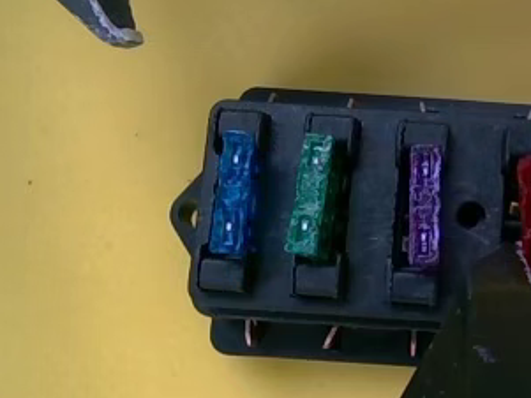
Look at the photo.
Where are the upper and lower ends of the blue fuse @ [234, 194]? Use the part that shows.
[240, 132] and [229, 256]
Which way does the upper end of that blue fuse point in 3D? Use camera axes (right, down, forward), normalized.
[0.07, -0.98, 0.19]
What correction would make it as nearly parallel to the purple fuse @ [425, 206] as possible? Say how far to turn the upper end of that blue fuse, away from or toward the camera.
turn it 3 deg away from the camera
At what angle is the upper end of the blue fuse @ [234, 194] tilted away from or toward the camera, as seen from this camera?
11 deg away
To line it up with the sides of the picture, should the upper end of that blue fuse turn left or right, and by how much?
turn it 5 deg left
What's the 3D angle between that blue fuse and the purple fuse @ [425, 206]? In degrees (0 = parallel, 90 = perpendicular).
3 deg
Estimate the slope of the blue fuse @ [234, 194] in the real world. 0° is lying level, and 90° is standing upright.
1 deg
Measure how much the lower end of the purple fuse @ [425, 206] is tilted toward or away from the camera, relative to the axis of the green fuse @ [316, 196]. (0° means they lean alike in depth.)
4 deg toward
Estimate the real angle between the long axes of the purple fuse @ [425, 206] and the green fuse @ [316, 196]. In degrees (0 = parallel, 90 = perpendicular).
5 deg
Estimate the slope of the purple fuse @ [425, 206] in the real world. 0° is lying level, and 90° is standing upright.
5 deg
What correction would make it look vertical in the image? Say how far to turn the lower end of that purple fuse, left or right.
turn it 2 deg right
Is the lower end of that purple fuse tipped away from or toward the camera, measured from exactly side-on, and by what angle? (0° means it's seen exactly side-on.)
15 deg toward
